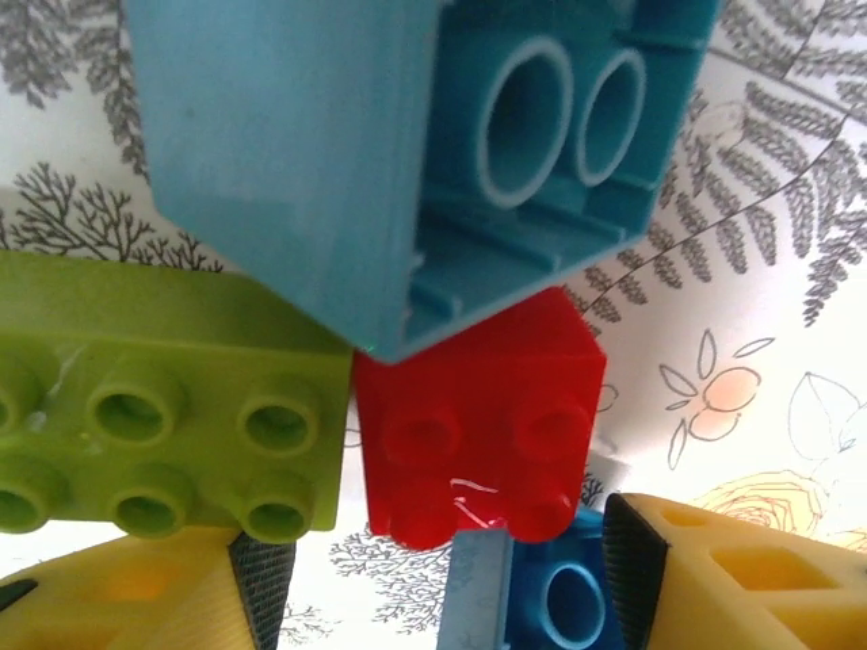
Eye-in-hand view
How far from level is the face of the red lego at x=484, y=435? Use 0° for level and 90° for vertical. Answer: 6°
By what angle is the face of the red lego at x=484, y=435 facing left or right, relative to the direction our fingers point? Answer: 5° right
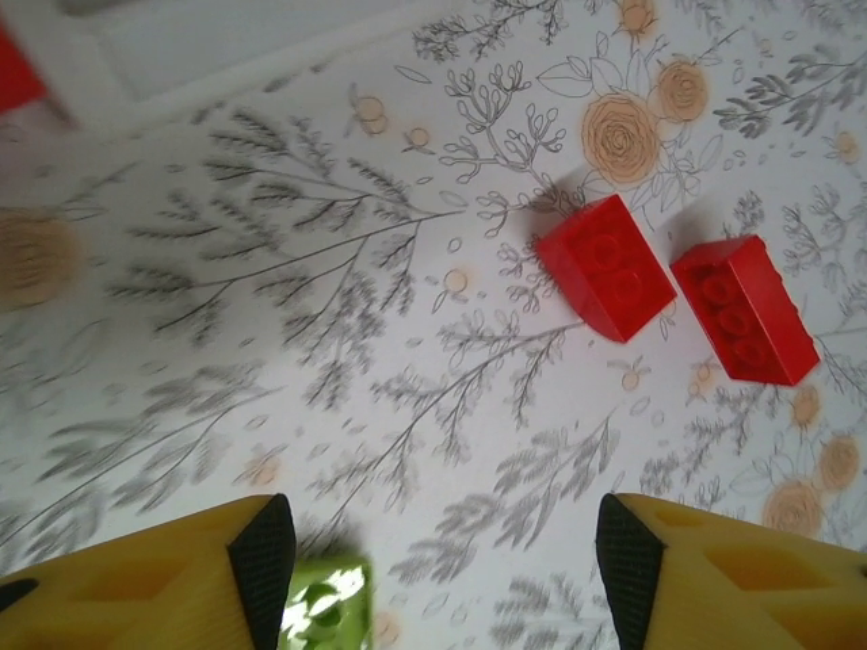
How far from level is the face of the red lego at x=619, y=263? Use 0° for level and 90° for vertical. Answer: 4°
